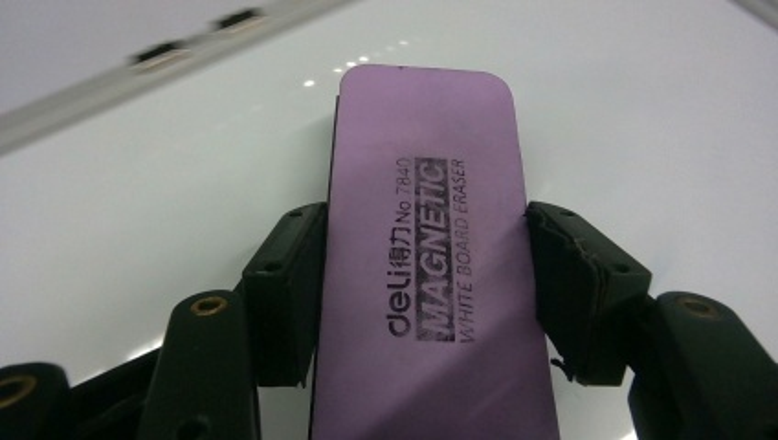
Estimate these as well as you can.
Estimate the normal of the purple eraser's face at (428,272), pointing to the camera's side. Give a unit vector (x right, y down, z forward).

[0.08, -0.37, -0.93]

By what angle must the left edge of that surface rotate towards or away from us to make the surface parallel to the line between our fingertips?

turn it 5° away from us

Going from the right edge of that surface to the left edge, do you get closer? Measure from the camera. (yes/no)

yes

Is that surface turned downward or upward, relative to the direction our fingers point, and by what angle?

40° upward

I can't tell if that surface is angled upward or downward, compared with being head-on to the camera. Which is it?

upward

